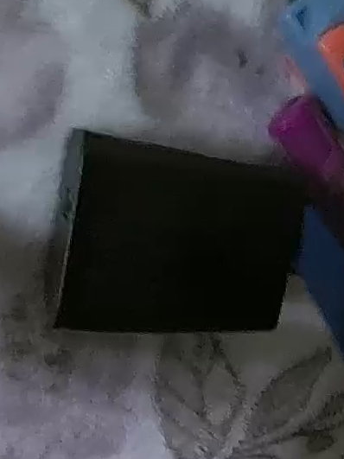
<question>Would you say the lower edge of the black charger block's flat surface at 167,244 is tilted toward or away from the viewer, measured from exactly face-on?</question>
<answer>away</answer>
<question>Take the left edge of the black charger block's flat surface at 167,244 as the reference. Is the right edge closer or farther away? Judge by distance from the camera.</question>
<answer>farther away</answer>
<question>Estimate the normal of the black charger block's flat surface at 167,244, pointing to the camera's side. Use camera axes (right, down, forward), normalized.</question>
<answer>x=0.26, y=0.29, z=-0.92</answer>
